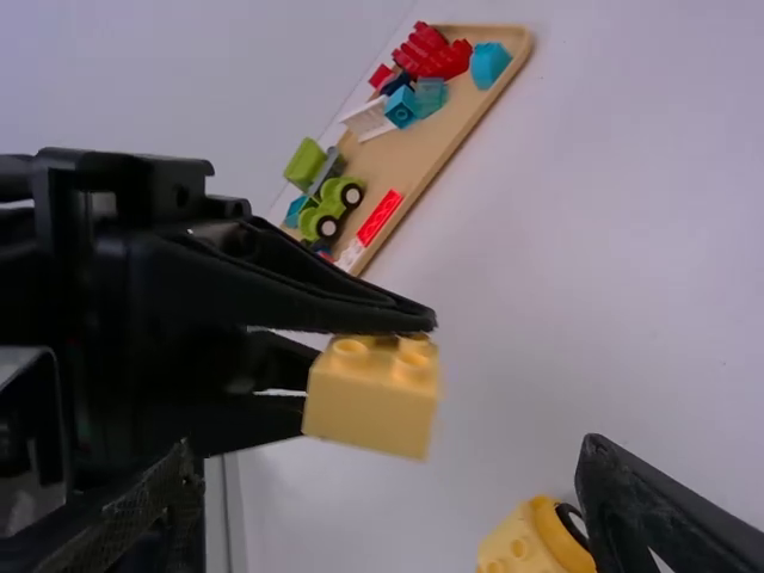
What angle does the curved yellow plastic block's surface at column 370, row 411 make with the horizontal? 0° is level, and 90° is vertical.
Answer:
62°
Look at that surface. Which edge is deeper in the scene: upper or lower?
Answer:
The lower edge
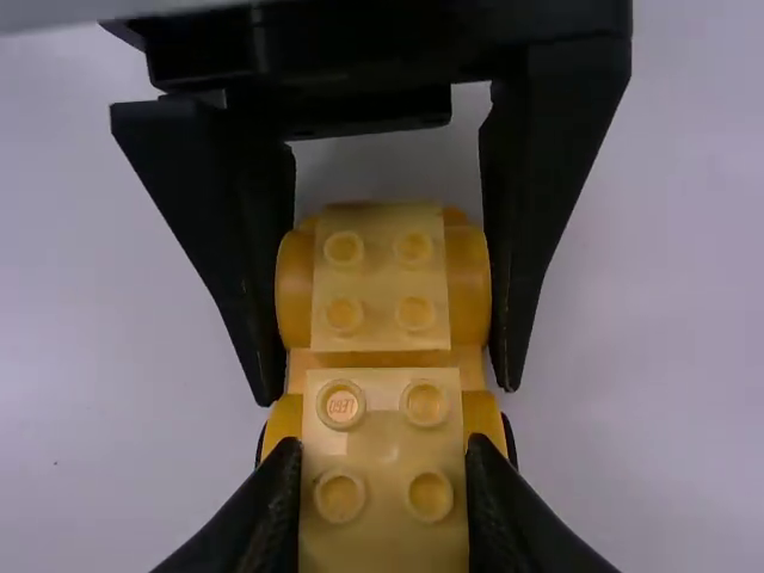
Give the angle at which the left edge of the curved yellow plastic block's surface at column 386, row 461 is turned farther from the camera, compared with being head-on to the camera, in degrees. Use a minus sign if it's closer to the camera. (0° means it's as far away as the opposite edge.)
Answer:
1
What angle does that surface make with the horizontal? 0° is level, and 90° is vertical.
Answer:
4°
